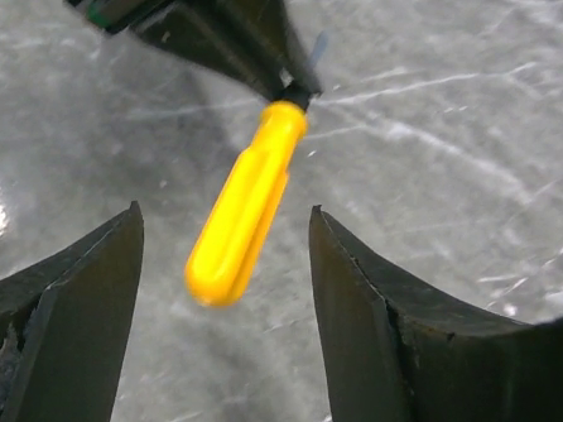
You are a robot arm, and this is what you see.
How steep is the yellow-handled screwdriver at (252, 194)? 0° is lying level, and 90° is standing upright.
18 degrees
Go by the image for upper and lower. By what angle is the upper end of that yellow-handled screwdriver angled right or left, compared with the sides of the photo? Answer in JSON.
{"direction": "right", "degrees": 23}
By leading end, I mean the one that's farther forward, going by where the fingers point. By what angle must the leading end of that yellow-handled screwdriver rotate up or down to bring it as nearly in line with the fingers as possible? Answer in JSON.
{"turn": "up", "degrees": 3}
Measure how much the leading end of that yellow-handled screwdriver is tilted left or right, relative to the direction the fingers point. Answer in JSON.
{"direction": "right", "degrees": 19}
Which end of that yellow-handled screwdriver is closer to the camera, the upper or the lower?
the lower end
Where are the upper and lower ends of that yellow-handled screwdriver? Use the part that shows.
(298, 85) and (205, 305)
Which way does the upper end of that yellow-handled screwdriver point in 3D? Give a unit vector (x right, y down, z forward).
[0.28, -0.76, 0.59]
